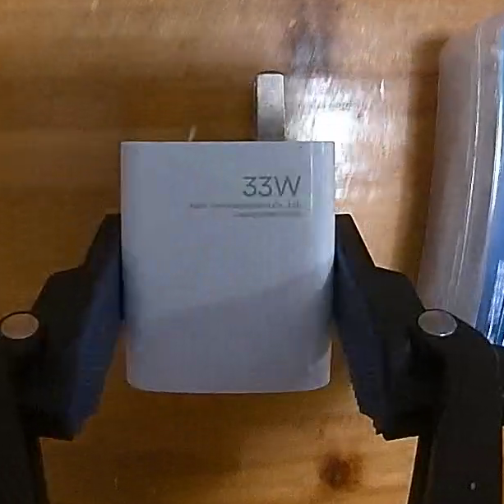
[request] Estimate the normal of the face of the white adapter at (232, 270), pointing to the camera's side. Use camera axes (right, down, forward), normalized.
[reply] (0.03, 0.22, -0.98)
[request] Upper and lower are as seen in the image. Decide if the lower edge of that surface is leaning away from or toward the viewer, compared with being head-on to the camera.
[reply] away from the viewer
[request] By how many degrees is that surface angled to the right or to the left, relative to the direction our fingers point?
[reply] 2° to the left
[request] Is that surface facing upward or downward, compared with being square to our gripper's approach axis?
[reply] upward
